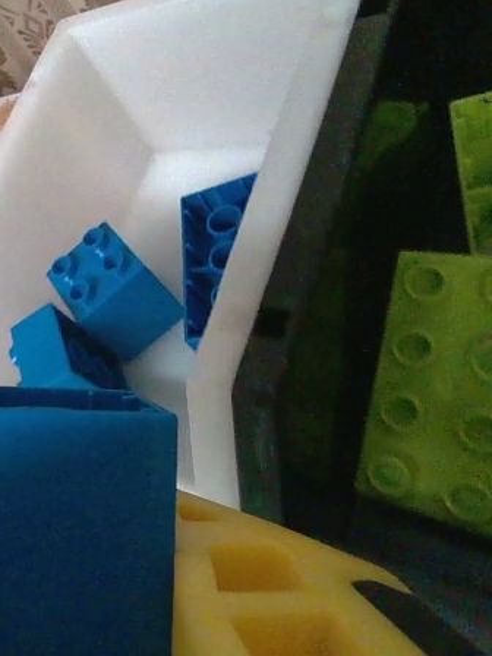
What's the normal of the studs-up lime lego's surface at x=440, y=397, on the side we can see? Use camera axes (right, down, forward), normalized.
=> [-0.37, -0.10, -0.92]
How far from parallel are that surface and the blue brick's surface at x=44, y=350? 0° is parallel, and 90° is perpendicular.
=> 13°
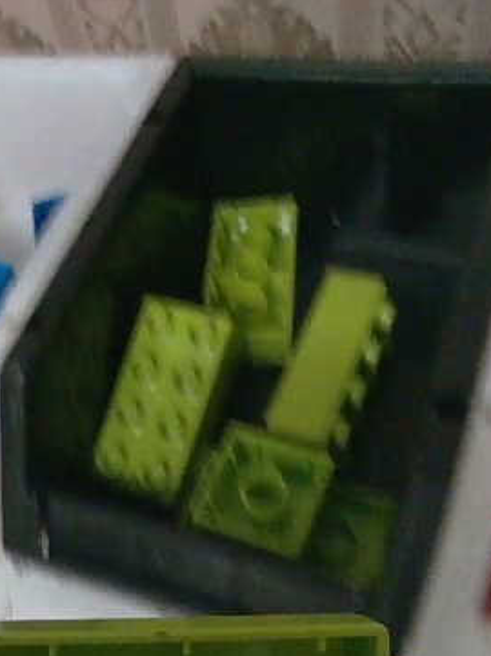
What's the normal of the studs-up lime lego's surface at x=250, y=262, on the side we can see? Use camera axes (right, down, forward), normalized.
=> [-0.15, -0.57, -0.81]
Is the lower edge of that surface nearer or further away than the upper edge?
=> nearer
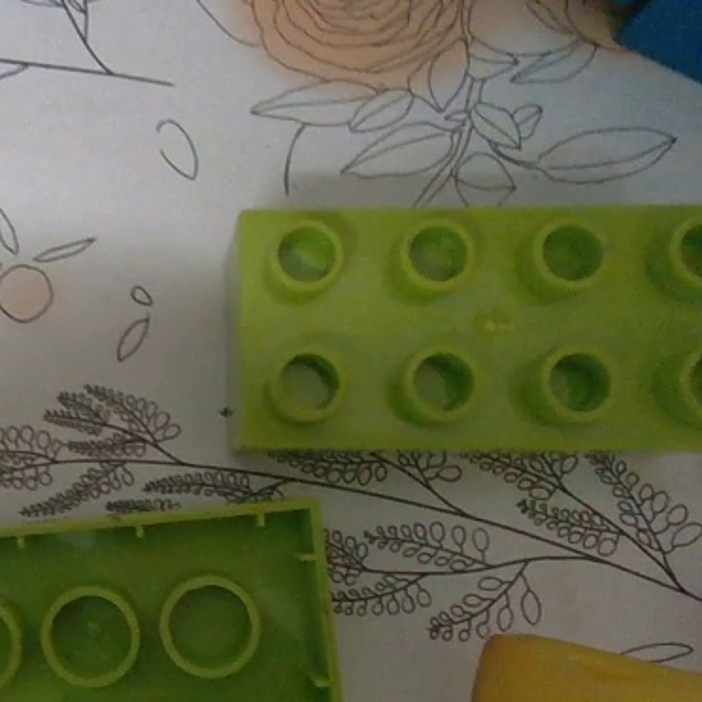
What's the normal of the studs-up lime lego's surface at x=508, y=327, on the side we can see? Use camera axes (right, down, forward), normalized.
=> [0.23, -0.13, -0.97]
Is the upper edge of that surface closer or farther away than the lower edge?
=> farther away
